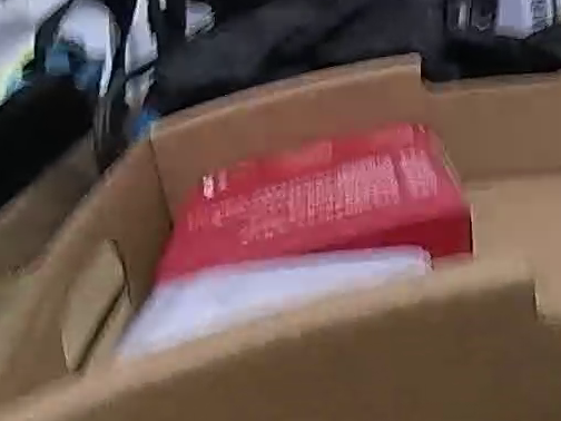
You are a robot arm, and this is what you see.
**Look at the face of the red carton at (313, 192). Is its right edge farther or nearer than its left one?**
Nearer

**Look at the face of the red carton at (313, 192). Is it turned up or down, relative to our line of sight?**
Up

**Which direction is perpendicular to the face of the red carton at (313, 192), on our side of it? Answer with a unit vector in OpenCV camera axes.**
(-0.24, -0.89, -0.38)

